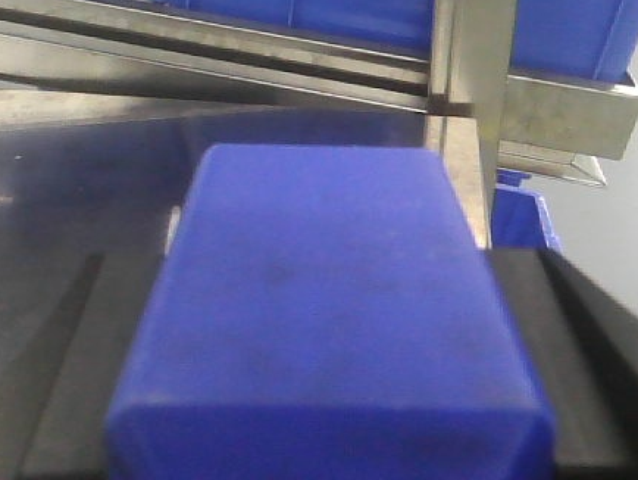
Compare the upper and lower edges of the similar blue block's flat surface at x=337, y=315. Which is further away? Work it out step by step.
Normal (right, down, forward): (-0.03, -0.82, -0.56)
Result: upper
